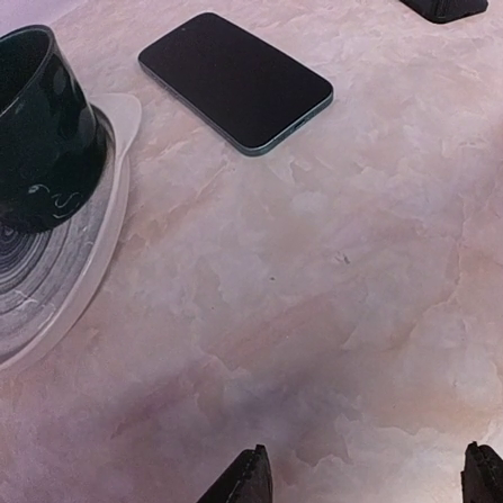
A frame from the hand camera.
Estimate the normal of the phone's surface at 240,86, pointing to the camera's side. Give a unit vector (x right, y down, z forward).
(-0.20, -0.38, -0.91)
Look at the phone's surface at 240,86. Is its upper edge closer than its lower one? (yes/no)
no
